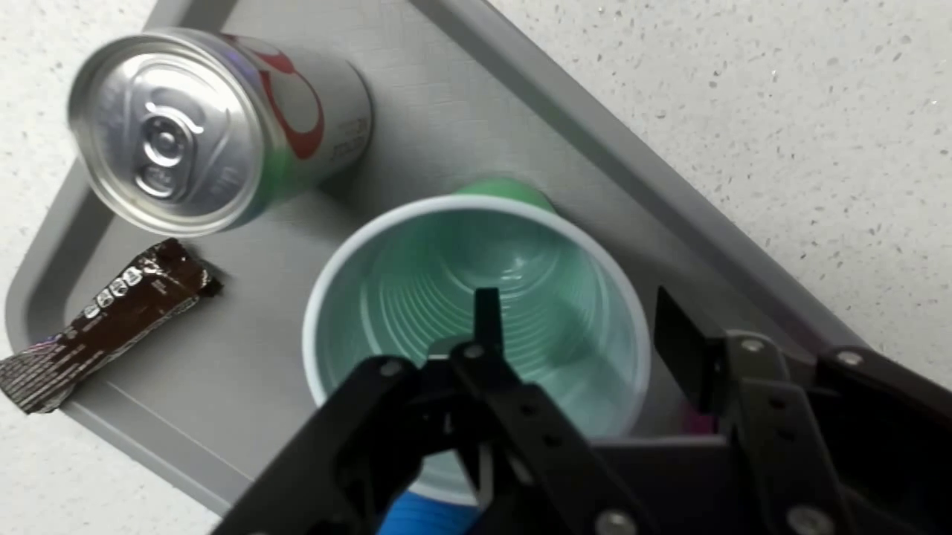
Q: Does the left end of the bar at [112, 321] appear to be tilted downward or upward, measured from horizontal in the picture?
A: Downward
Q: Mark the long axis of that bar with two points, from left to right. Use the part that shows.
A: [11, 401] and [198, 254]
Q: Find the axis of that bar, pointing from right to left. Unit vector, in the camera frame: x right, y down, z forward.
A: (-0.79, 0.61, 0.03)
